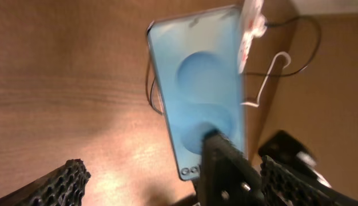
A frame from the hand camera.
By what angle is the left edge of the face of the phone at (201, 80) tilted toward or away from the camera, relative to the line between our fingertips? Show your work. Normal (right, down, forward): [0.17, 0.39, -0.90]
Line between the fingertips: [1.00, 0.01, 0.02]
Result: Toward the camera by 9 degrees.
